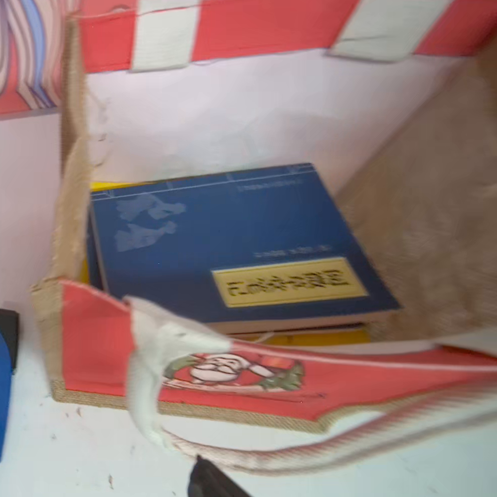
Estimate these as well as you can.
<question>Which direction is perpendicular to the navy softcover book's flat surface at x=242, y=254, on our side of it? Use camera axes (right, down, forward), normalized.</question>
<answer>x=0.37, y=-0.54, z=-0.76</answer>
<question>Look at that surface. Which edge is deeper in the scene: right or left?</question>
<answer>Right.</answer>
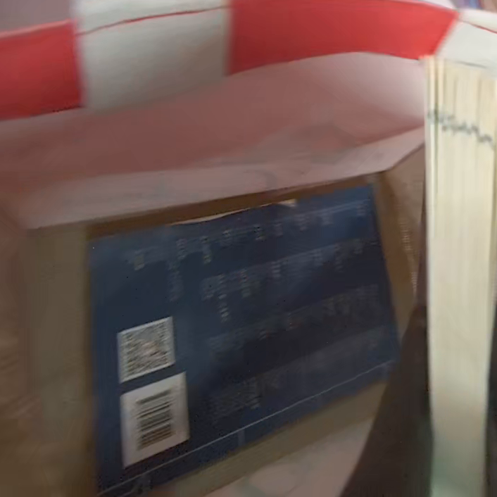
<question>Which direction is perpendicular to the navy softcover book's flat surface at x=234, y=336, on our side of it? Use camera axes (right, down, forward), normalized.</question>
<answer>x=0.19, y=-0.08, z=-0.98</answer>
